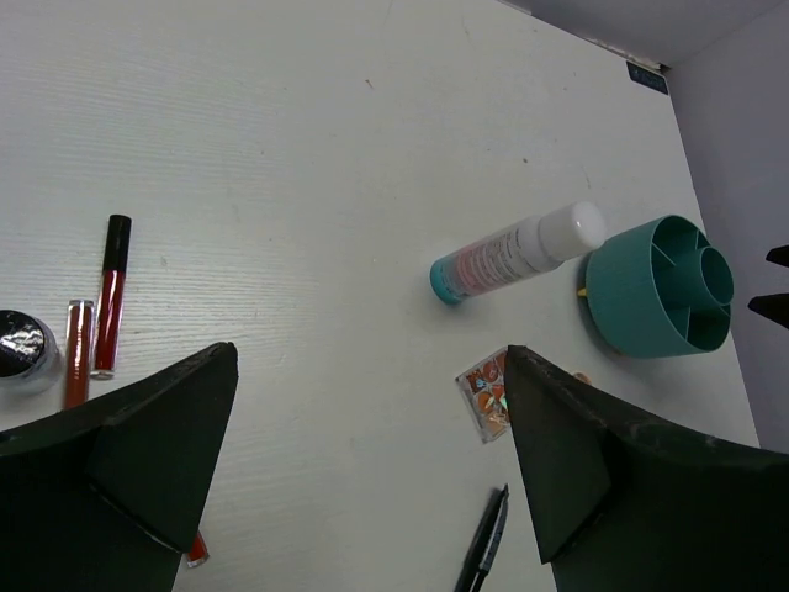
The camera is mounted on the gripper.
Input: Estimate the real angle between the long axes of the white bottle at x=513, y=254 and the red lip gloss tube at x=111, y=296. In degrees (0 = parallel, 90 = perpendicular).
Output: 87°
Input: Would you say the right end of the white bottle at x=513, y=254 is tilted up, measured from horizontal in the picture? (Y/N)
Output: Y
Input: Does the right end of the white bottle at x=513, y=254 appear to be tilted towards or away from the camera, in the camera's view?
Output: towards the camera
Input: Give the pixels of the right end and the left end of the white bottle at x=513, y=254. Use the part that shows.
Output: x=603, y=218 and x=432, y=286
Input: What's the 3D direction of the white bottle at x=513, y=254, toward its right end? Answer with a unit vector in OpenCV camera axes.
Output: x=0.56, y=-0.23, z=-0.80
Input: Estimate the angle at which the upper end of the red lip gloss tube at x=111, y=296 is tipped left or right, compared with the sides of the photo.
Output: 7° right
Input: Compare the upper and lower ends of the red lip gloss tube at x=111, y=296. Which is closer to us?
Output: the lower end
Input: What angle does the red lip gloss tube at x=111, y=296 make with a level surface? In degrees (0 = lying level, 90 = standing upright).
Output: 2°
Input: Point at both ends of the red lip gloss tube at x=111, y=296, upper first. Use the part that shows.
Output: x=120, y=215 and x=102, y=379
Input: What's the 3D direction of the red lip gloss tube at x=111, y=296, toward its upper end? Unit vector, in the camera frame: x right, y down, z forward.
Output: x=0.00, y=-0.98, z=0.21
